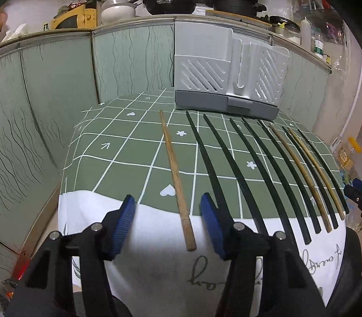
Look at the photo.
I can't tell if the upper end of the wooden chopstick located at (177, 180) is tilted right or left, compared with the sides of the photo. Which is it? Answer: left
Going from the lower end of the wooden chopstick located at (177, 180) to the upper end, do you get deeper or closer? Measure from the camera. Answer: deeper
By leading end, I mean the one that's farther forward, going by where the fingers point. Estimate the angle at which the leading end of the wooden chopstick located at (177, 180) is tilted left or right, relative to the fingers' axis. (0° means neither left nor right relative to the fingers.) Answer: 8° left
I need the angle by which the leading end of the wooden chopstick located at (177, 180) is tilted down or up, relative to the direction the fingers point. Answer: 28° up
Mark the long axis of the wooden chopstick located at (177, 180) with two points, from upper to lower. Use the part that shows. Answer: (160, 110) and (192, 251)
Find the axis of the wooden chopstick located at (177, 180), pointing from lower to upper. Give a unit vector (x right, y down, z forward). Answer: (-0.19, -0.66, 0.72)
